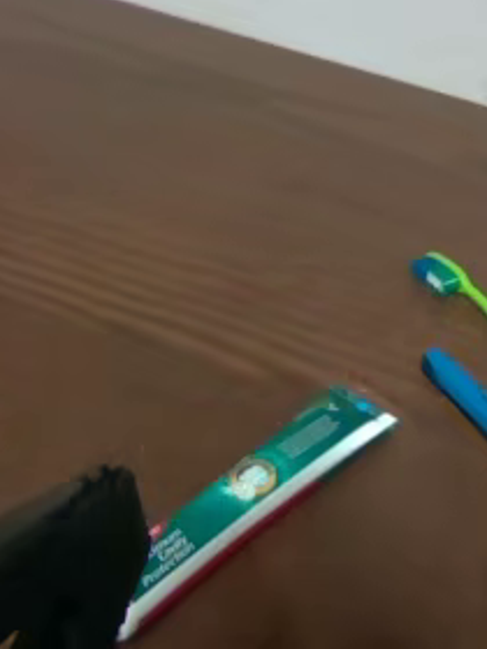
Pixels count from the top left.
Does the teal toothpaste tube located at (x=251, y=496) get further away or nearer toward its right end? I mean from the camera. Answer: further away
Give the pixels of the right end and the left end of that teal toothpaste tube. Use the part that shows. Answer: (x=374, y=393) and (x=105, y=619)
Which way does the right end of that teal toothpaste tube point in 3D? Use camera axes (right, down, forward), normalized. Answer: (0.69, -0.40, 0.60)
